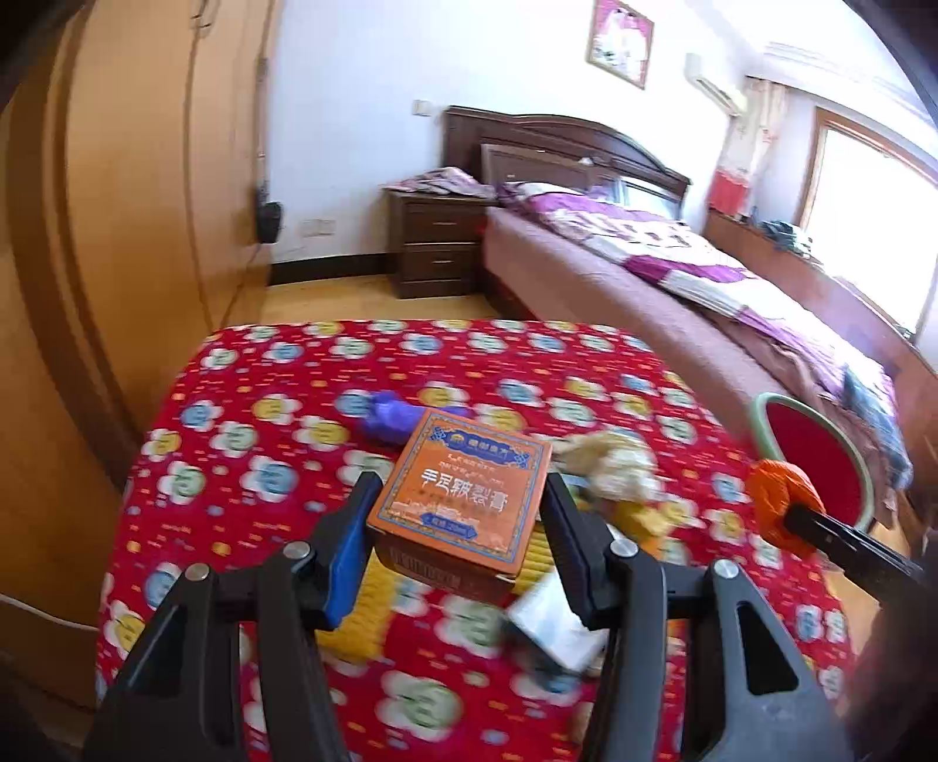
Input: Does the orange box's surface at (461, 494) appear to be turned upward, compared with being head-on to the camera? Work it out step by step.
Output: Normal (right, down, forward): [0.09, -0.72, -0.69]
Result: yes
